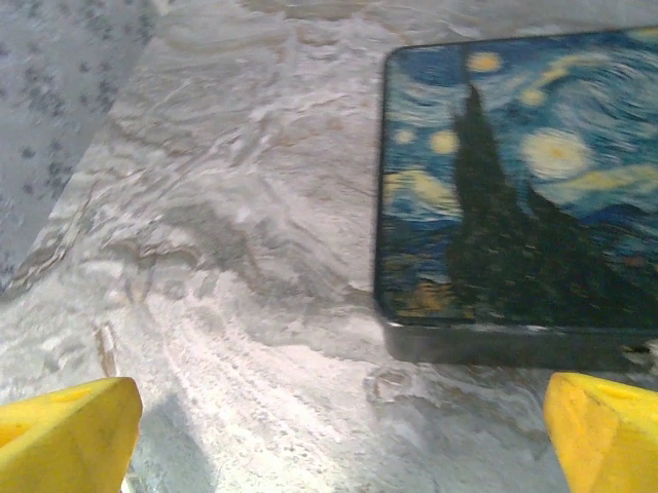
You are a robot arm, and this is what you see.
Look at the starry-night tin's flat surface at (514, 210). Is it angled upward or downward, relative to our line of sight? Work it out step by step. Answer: Normal (right, down, forward): (-0.18, -0.45, -0.87)
Result: Up.
